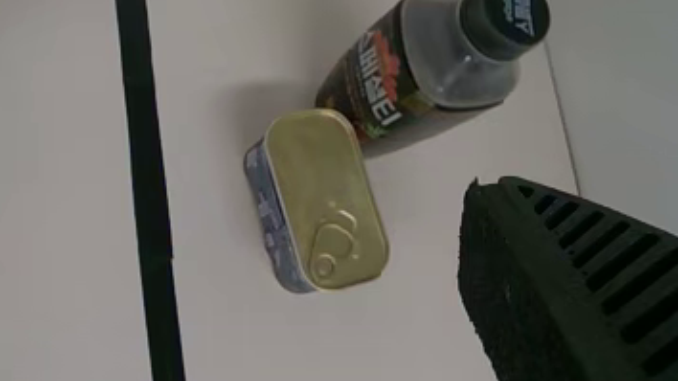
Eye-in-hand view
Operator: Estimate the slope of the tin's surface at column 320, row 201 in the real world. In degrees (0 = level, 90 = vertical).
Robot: 5 degrees.
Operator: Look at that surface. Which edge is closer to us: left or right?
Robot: The left edge.
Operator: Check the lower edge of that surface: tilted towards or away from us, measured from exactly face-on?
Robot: Towards us.
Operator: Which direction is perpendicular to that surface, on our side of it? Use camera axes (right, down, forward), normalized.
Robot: (0.36, -0.17, -0.92)
